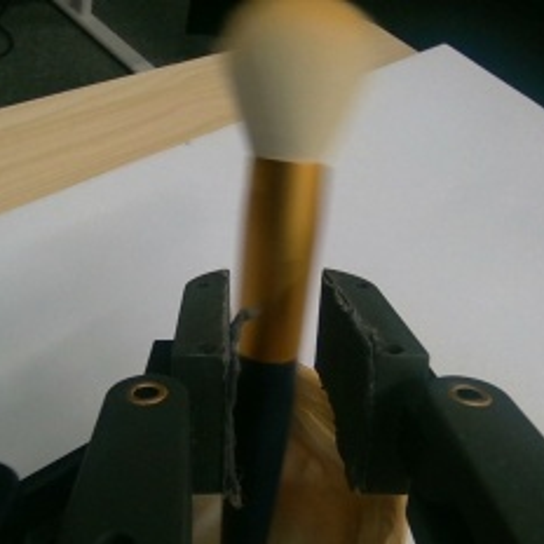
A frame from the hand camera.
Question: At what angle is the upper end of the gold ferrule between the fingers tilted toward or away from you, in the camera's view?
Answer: 15 degrees toward

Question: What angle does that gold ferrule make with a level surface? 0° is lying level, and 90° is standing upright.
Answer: 55 degrees

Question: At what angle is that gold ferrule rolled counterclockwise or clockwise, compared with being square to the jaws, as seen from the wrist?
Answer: 5 degrees CW

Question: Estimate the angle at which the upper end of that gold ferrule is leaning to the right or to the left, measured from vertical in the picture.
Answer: 7 degrees right

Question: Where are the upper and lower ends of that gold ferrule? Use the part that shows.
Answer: (291, 160) and (268, 362)

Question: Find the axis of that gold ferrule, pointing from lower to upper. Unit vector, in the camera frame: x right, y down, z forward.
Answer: (0.11, -0.96, -0.28)

